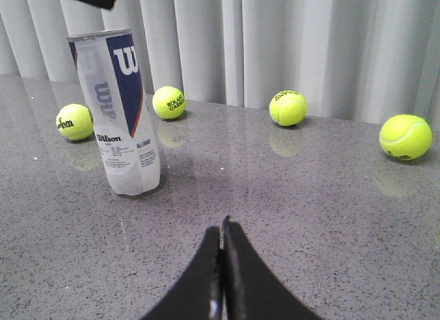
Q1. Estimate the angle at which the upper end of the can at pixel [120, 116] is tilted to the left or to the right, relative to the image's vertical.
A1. Left by 13°.

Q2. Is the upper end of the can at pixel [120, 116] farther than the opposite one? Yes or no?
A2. No.

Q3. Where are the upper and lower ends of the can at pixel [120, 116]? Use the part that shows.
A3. [99, 31] and [138, 194]

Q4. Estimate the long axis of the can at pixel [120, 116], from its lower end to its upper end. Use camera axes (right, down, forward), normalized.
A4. [-0.04, -0.81, -0.59]

